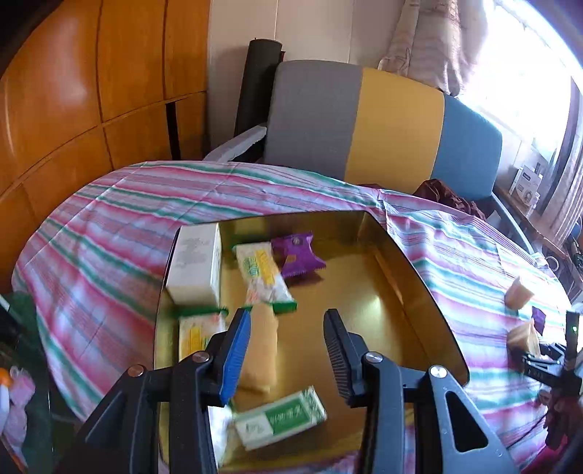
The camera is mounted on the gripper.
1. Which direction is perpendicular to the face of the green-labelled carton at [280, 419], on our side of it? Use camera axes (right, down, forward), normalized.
[0.05, -0.76, -0.65]
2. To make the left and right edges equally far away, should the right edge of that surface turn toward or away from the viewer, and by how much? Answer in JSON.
{"turn": "toward", "degrees": 1}
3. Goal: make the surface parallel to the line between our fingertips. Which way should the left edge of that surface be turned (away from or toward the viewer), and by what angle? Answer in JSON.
{"turn": "away", "degrees": 1}
